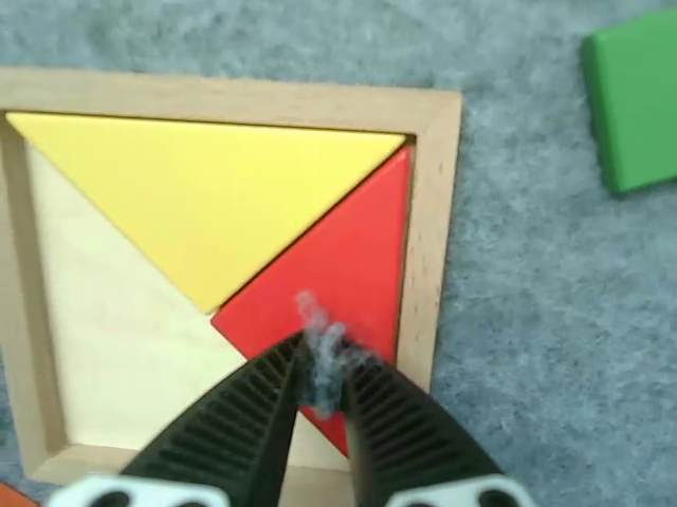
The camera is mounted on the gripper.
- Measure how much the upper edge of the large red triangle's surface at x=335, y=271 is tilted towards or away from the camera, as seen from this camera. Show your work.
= Normal (right, down, forward): [-0.09, 0.28, -0.96]
Result: 19 degrees towards
